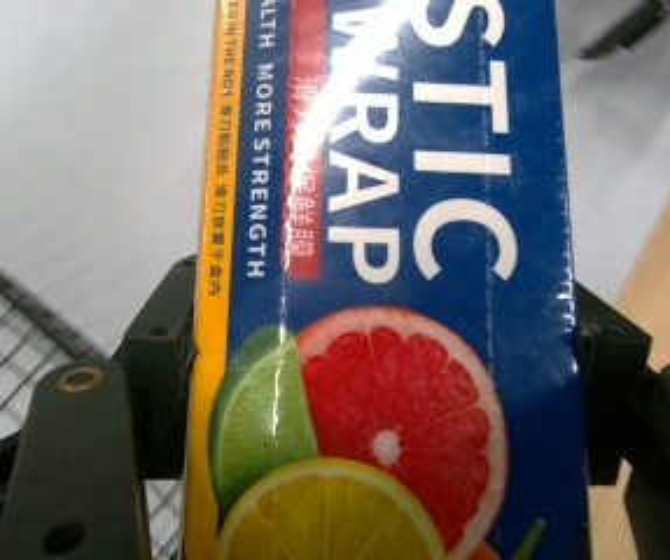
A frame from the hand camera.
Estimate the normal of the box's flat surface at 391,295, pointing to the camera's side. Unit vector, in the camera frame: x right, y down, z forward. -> (0.05, -0.19, -0.98)
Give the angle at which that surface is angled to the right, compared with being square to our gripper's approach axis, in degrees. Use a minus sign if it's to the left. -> 0
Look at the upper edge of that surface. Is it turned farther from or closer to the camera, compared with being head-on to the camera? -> Farther
